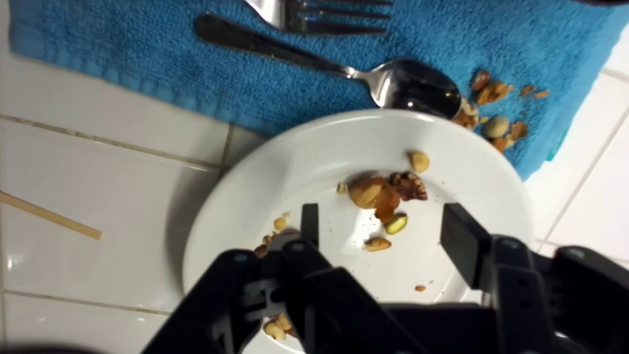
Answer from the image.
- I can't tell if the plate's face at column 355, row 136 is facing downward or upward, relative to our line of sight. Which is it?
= down
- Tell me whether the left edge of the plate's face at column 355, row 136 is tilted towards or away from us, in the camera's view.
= towards
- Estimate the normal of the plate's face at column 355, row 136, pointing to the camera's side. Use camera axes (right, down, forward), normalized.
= (0.11, 0.53, -0.84)
